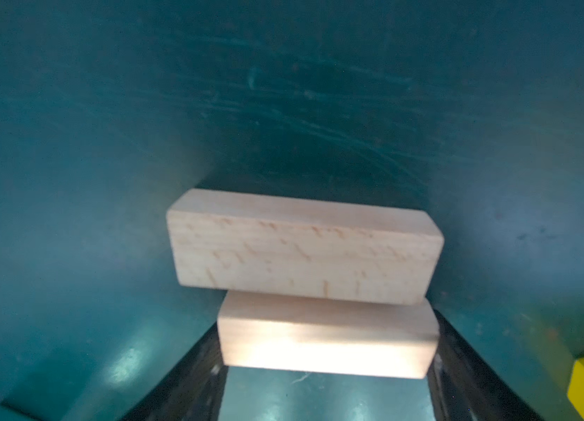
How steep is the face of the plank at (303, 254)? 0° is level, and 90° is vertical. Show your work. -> Normal (right, down, forward): x=-0.10, y=0.42, z=-0.90
Up: x=-0.11, y=0.47, z=-0.87
Result: 4 degrees
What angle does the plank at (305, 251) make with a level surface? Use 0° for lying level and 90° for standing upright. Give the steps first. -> Ends: left (162, 234); right (443, 267)
Axis, right to left (right, down, forward): x=-0.99, y=-0.12, z=0.06
Up: x=-0.11, y=0.47, z=-0.87
Result: 0 degrees
